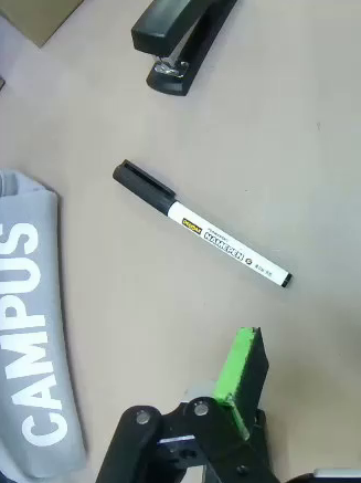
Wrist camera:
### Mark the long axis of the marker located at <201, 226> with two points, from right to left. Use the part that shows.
<288, 283> and <116, 166>

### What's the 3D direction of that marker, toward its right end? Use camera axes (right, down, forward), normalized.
[0.81, 0.54, -0.24]

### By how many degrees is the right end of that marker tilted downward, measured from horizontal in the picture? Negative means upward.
34

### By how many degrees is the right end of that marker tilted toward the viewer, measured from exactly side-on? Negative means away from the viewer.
13

